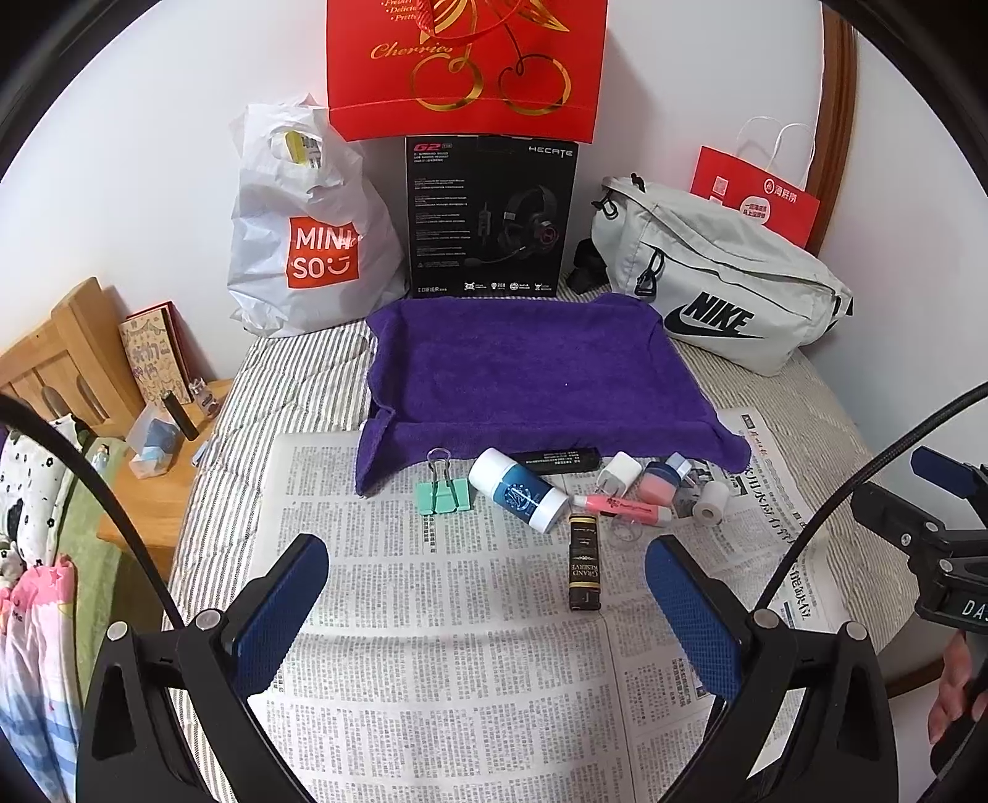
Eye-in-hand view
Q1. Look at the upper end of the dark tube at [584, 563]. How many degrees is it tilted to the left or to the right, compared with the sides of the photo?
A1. 1° left.

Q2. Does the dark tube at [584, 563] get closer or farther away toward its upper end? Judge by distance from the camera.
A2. Farther away.

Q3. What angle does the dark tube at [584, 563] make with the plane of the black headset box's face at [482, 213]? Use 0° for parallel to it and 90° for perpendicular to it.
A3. 77°.

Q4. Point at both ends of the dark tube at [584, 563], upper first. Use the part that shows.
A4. [583, 514] and [584, 611]

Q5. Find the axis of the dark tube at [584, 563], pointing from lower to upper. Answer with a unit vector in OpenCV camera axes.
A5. (0.10, -0.68, 0.72)

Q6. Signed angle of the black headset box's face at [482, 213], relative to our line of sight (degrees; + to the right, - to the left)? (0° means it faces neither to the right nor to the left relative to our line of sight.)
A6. 6

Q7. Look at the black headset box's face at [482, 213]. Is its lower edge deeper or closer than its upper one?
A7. Deeper.

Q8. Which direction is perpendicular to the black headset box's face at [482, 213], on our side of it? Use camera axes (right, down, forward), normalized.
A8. (0.13, 0.71, -0.70)

